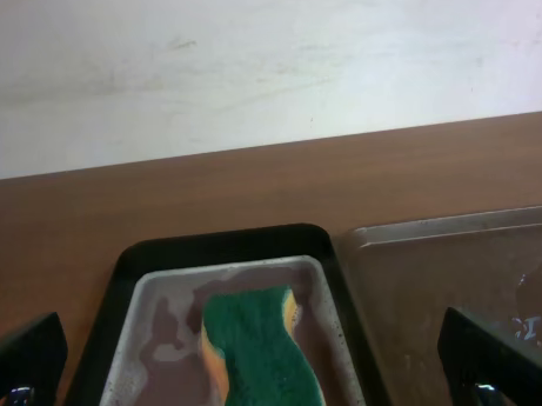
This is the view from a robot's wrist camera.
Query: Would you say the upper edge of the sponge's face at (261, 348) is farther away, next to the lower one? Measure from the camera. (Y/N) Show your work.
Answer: Normal (right, down, forward): x=-0.08, y=-0.83, z=-0.55
Result: Y
